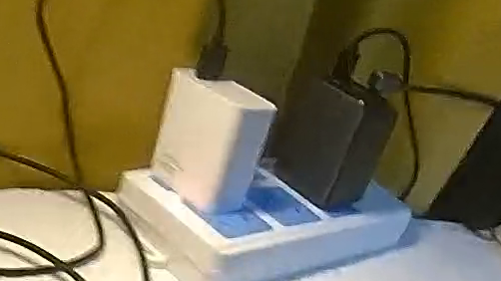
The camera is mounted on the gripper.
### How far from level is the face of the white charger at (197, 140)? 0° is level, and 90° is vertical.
90°

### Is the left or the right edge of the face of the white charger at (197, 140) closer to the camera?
right

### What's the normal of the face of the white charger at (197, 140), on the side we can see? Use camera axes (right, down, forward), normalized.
x=-0.59, y=0.06, z=-0.80

